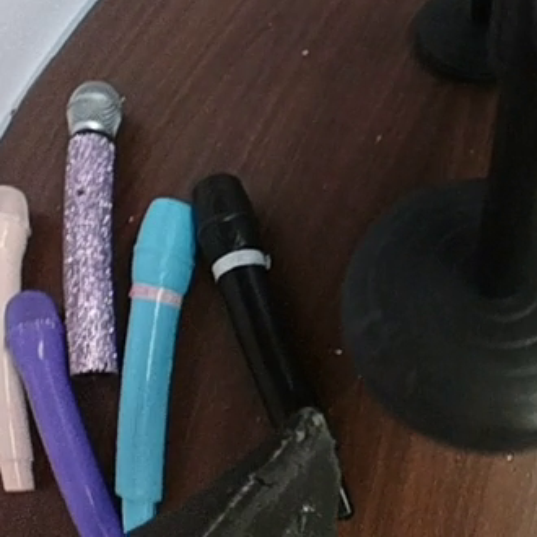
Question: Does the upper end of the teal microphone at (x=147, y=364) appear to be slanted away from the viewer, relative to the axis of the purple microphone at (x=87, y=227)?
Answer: no

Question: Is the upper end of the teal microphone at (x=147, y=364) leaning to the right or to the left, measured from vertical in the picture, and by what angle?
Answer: 6 deg right

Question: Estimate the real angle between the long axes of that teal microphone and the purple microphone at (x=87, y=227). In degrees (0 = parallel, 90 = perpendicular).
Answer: 19 deg

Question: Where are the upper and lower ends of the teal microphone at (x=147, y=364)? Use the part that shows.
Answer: (x=174, y=200) and (x=139, y=533)

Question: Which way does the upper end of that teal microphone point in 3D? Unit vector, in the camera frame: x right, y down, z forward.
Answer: x=0.15, y=-0.97, z=0.20

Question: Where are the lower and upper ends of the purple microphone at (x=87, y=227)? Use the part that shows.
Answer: (x=97, y=374) and (x=95, y=81)

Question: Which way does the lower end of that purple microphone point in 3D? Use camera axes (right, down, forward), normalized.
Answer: x=0.15, y=0.94, z=-0.32

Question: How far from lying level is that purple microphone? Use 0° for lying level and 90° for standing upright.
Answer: 3 deg

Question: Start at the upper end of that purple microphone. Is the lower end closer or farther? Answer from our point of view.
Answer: closer

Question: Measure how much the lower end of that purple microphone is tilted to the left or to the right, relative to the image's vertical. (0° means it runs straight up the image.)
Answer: 0 deg

